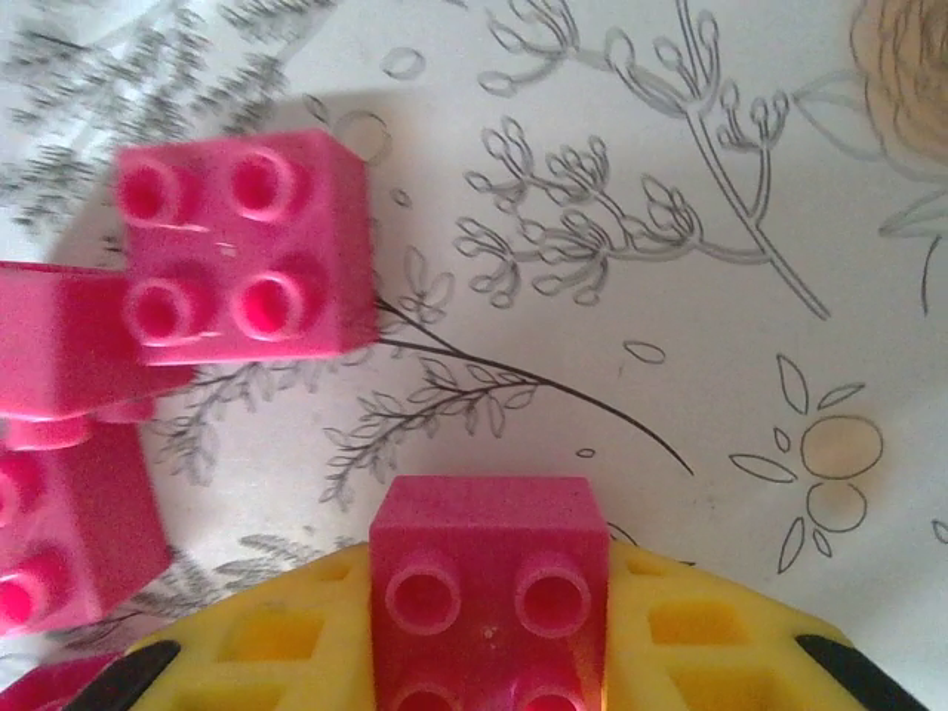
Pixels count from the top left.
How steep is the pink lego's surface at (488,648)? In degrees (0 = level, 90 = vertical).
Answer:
4°
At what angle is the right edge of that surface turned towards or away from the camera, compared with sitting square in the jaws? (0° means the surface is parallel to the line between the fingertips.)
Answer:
Towards the camera by 3°
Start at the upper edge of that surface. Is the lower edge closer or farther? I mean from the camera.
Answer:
Farther
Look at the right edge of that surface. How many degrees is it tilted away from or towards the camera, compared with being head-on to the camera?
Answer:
Towards the camera by 2°
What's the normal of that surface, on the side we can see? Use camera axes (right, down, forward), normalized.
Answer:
(-0.05, 0.08, -1.00)
